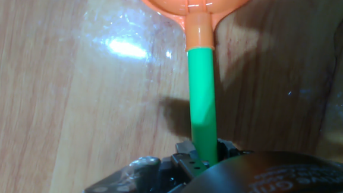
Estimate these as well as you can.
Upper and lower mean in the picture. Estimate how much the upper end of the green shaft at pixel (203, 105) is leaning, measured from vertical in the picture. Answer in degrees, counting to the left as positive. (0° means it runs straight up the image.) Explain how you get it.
Ends: upper (200, 47); lower (206, 165)
Result: 3
